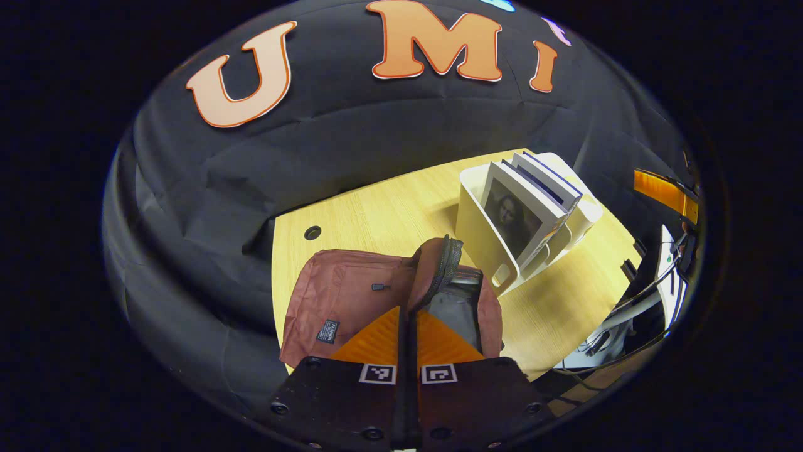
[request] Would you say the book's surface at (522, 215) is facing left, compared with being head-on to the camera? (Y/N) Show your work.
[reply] Normal (right, down, forward): (-0.95, 0.26, -0.16)
Result: Y
